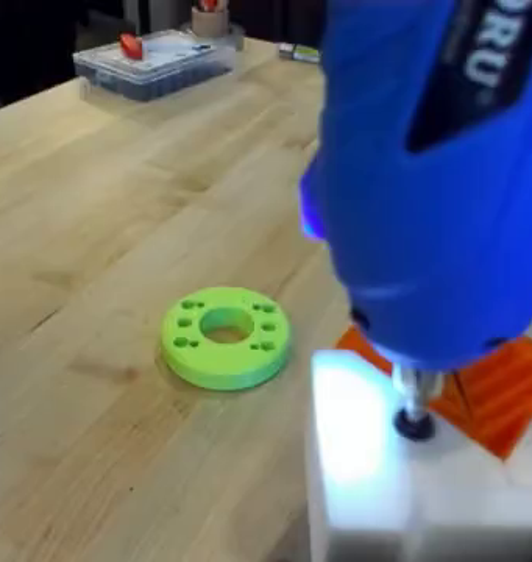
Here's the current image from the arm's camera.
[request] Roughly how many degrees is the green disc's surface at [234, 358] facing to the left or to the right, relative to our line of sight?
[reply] 2° to the right
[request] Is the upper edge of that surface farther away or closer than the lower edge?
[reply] Farther away
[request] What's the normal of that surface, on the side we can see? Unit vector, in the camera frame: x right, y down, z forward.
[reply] [0.06, -0.78, -0.62]
